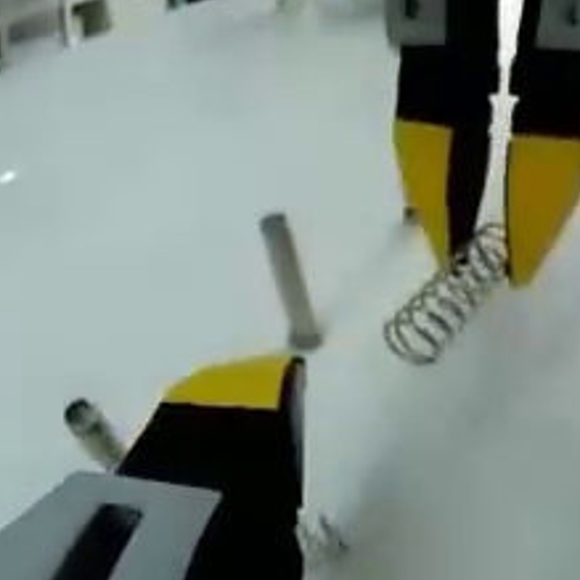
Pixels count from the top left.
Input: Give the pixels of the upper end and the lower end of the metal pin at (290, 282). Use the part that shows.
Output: (272, 214) and (310, 349)
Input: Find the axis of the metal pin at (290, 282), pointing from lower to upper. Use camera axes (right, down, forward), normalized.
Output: [-0.21, -0.79, -0.57]
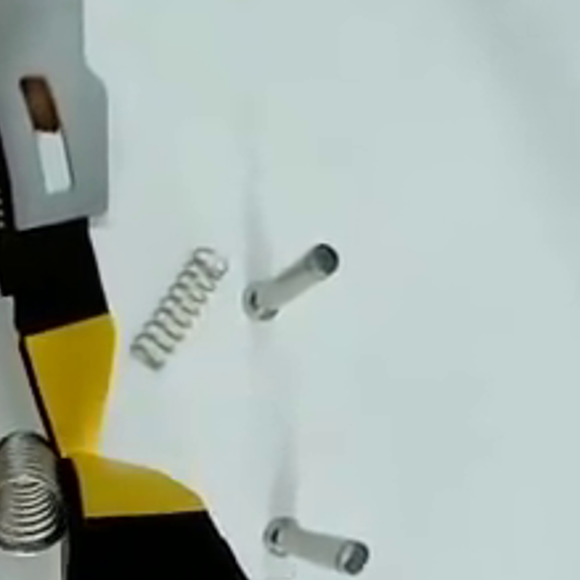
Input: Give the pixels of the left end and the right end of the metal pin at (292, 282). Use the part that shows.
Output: (246, 310) and (336, 252)
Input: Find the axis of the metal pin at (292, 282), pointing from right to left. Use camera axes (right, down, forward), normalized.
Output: [-0.44, 0.26, 0.86]
